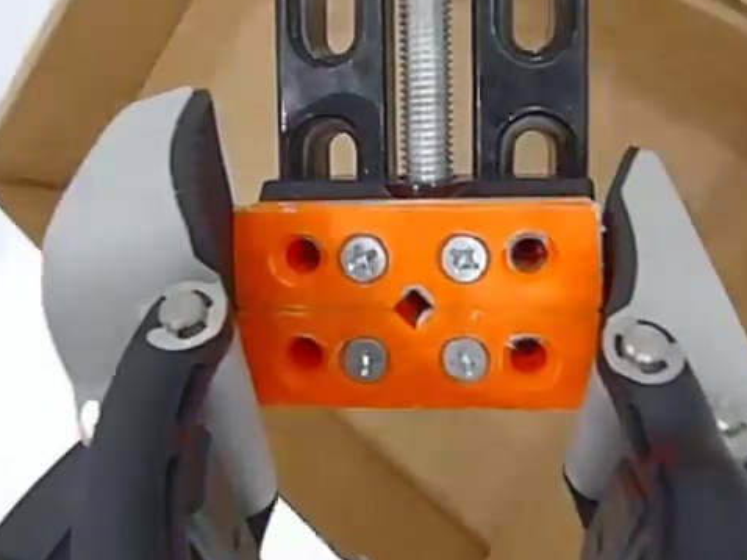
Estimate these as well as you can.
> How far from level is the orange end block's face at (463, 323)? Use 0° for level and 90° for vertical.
23°
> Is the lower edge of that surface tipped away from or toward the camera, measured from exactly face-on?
Away
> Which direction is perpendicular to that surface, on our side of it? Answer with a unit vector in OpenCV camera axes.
x=-0.15, y=0.30, z=-0.94
